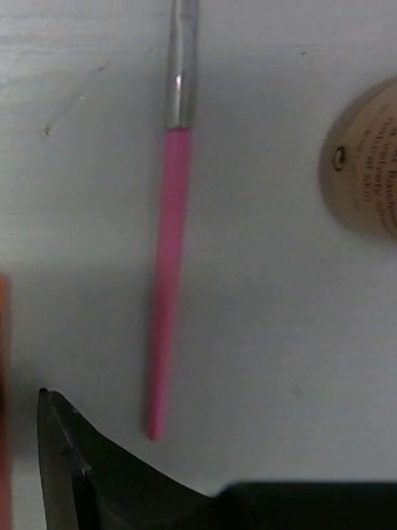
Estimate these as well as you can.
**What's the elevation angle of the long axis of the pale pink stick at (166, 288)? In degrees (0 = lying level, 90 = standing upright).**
1°

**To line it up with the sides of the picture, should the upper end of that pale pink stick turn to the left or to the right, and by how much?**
Turn it left by 5°

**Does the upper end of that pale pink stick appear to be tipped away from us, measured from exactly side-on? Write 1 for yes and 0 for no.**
0

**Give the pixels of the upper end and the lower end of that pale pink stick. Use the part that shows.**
(178, 129) and (153, 440)

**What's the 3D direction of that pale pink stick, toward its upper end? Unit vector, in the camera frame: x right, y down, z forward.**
[0.08, -0.97, -0.22]

